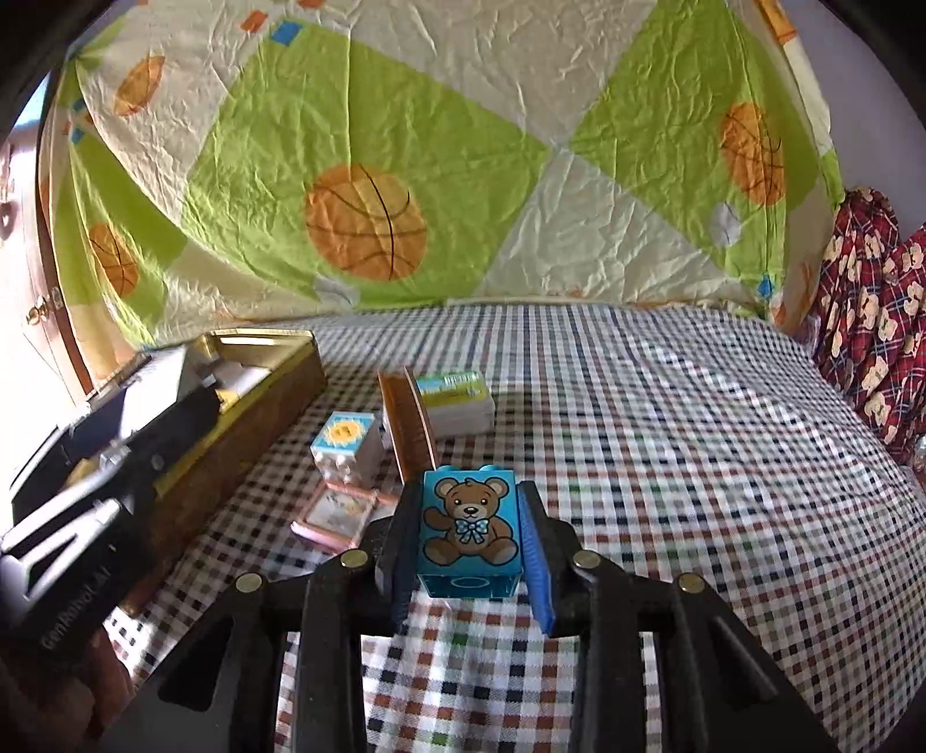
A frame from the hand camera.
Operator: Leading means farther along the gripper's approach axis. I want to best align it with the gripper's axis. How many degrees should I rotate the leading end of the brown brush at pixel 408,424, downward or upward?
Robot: turn it 41° down
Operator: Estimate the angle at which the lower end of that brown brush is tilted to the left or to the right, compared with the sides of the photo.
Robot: 14° right
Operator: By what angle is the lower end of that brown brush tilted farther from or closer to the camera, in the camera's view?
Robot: 32° closer
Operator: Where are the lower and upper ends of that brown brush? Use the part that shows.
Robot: 422,479 and 394,369
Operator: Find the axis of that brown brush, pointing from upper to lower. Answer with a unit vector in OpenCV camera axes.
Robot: (0.29, 0.75, -0.59)
